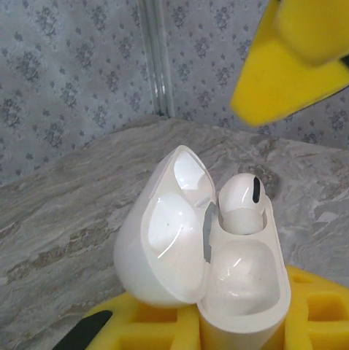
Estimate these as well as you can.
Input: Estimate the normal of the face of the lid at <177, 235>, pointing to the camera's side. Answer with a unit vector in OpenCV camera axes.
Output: [0.69, -0.59, -0.42]
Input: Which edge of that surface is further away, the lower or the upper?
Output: upper
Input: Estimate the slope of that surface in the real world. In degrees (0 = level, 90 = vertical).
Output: 50°
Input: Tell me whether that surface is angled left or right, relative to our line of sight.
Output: right
